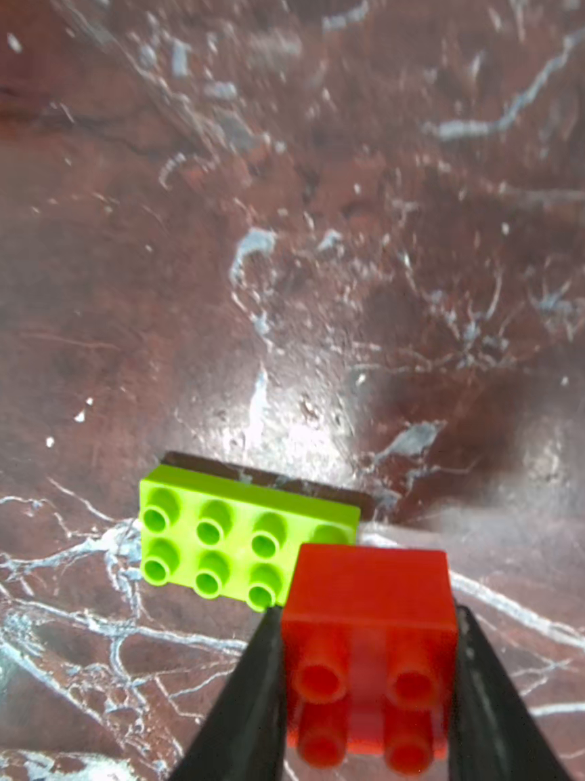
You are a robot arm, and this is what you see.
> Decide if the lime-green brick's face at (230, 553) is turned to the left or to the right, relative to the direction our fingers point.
To the left
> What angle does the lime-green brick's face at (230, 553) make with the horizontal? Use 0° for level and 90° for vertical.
3 degrees
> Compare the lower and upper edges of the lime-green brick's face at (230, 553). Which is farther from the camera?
The lower edge
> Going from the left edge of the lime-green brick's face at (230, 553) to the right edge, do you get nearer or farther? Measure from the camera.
Nearer
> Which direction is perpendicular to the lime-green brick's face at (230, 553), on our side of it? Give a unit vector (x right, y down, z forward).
[-0.30, 0.27, -0.91]
